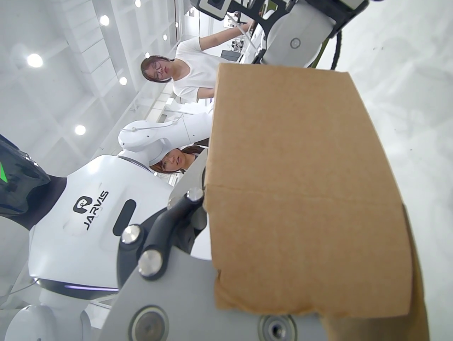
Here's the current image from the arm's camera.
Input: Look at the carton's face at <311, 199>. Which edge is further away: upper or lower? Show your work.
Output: Normal (right, down, forward): (0.06, -0.37, -0.93)
Result: upper
